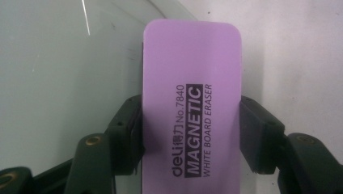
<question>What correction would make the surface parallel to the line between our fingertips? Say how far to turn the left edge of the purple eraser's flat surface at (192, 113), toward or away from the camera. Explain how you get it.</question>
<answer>Normal (right, down, forward): x=0.08, y=-0.04, z=-1.00
Line between the fingertips: x=1.00, y=0.00, z=0.00
Result: Turn it away from the camera by 5 deg</answer>
